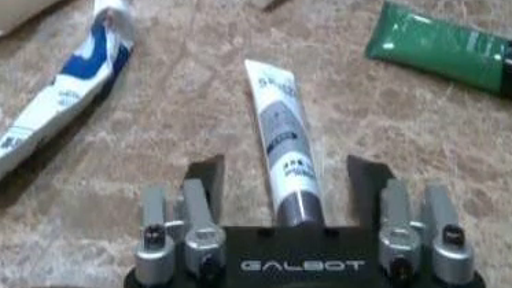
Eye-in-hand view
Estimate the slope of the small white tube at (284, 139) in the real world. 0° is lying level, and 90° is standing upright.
61 degrees.
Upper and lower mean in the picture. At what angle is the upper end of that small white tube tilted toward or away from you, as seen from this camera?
Away by 53 degrees.
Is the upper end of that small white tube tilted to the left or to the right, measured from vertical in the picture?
Left.
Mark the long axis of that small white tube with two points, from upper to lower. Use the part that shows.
(264, 52) and (305, 231)
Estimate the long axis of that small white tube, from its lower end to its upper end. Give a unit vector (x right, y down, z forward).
(-0.13, -0.60, 0.79)
